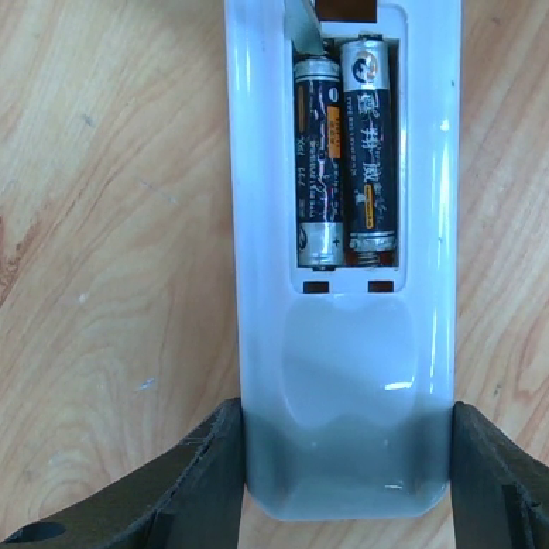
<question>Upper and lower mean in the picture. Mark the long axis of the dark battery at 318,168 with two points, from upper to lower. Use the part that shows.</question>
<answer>317,58 and 319,268</answer>
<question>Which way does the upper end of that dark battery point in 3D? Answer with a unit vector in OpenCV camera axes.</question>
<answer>(-0.02, -1.00, -0.09)</answer>
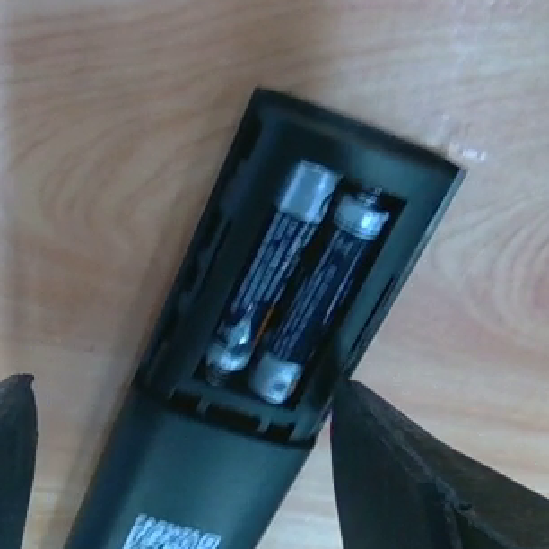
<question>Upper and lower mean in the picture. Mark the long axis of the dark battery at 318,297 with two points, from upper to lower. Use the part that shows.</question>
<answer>375,192 and 262,399</answer>
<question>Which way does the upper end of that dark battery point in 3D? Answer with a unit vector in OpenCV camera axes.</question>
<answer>(0.43, -0.84, -0.33)</answer>
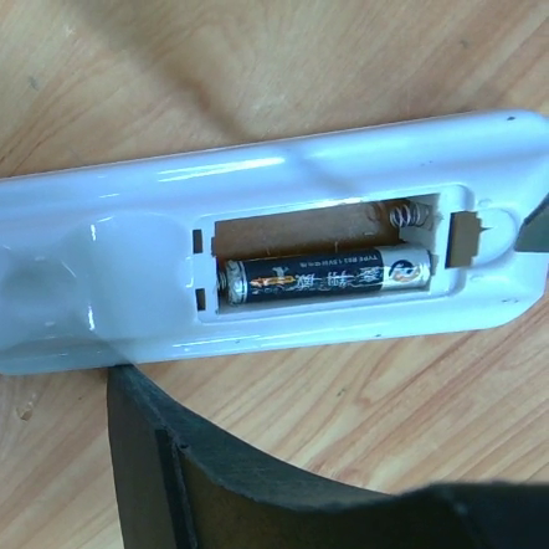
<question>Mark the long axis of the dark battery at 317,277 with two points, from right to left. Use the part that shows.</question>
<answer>431,265 and 220,286</answer>
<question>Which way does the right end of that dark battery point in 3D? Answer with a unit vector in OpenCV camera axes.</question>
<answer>(0.95, -0.09, 0.29)</answer>
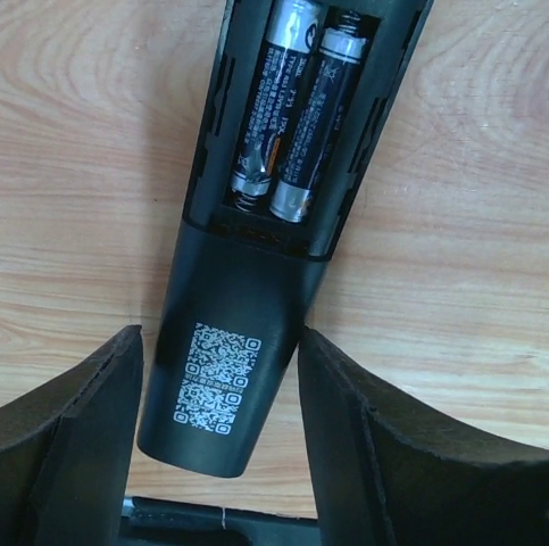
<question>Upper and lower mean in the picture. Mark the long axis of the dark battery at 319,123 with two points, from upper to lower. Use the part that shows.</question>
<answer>357,13 and 285,220</answer>
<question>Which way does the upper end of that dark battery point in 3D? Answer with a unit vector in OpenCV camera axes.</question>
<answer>(0.30, -0.83, -0.47)</answer>
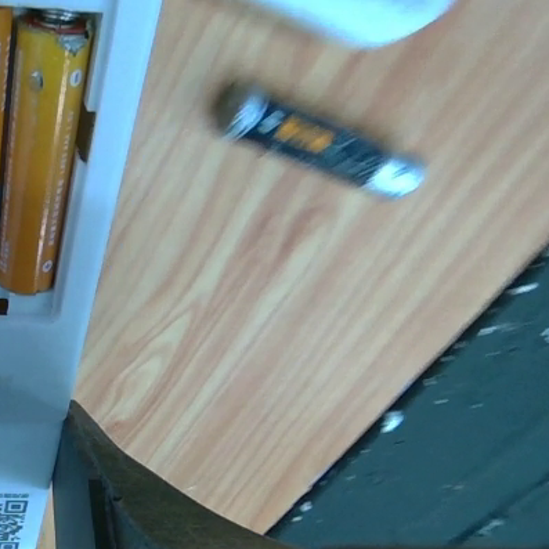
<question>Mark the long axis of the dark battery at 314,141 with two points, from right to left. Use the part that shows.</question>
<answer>418,186 and 218,100</answer>
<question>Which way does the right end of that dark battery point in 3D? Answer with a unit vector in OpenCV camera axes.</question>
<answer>(0.74, 0.30, 0.60)</answer>
